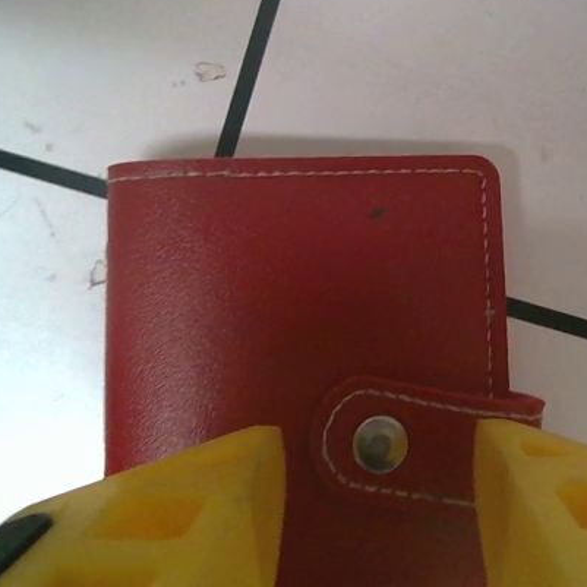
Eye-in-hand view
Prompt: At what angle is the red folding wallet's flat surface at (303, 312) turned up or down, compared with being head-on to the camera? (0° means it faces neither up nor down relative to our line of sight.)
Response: down by 4°

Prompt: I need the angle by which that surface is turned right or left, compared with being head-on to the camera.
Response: left by 5°

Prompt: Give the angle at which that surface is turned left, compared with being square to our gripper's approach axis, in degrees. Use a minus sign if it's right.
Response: -2

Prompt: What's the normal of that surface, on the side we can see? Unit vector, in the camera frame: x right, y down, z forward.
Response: (-0.11, 0.03, -0.99)

